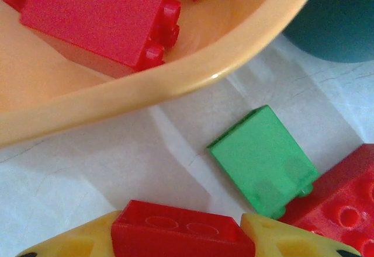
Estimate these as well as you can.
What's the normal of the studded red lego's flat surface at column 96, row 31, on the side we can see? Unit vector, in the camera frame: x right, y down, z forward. x=0.06, y=-0.01, z=-1.00
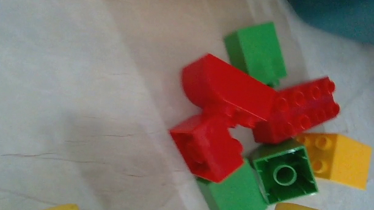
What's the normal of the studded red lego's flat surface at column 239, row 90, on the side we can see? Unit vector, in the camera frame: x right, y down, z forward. x=0.43, y=-0.16, z=-0.89
